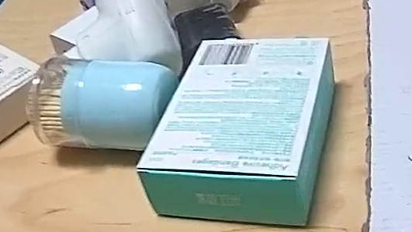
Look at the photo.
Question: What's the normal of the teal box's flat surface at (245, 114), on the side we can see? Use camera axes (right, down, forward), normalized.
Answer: (-0.22, -0.76, -0.61)

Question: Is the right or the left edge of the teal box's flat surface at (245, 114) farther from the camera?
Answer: Left

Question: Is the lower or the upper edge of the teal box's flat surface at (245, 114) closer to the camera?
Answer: Lower

